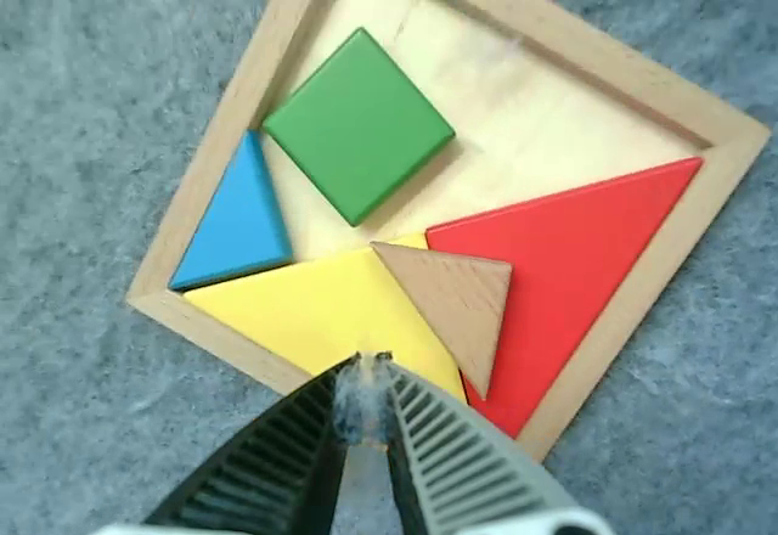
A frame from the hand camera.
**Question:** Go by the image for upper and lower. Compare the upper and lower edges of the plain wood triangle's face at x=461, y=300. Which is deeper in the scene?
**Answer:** lower

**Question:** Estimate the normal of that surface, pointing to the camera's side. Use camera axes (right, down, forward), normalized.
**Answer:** x=-0.17, y=0.09, z=-0.98

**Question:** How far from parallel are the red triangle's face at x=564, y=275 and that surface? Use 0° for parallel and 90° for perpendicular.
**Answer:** 1 degree

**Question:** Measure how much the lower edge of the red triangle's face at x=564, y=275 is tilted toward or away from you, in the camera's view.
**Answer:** 7 degrees away

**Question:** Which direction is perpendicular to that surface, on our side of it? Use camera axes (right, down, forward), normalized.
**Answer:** x=-0.16, y=0.11, z=-0.98

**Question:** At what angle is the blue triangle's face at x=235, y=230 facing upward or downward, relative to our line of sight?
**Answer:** 3 degrees down

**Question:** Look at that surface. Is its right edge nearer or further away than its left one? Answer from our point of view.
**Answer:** nearer

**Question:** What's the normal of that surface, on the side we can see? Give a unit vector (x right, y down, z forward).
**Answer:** x=-0.13, y=0.12, z=-0.98

